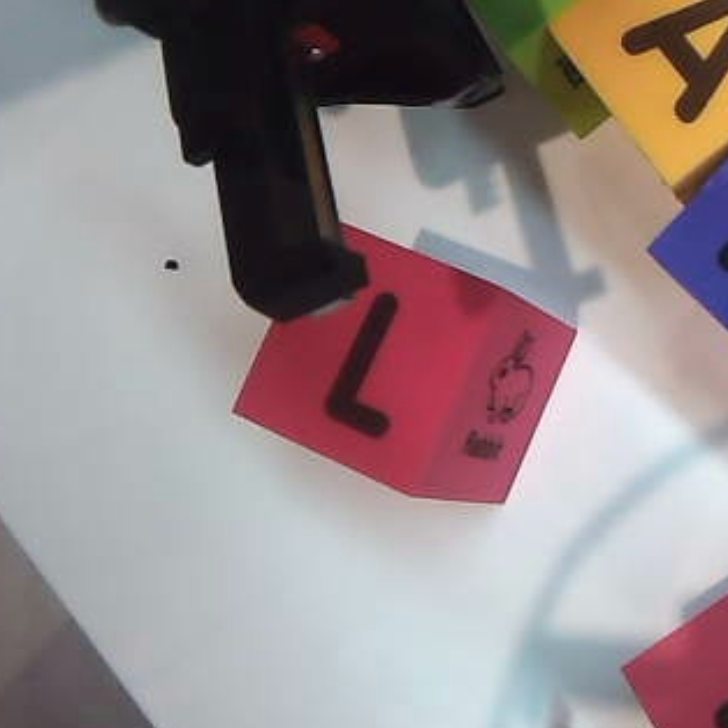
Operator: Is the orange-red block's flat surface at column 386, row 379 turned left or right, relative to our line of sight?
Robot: left
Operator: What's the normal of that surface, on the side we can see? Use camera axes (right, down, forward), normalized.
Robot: x=-0.49, y=-0.15, z=-0.86
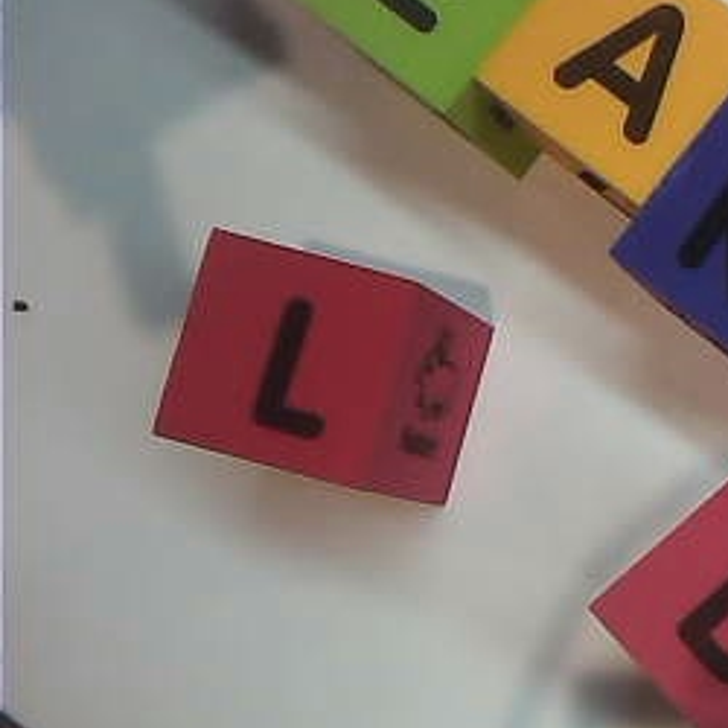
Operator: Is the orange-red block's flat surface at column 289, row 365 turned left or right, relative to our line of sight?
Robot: left
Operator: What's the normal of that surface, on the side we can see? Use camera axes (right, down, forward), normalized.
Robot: x=-0.40, y=-0.16, z=-0.90
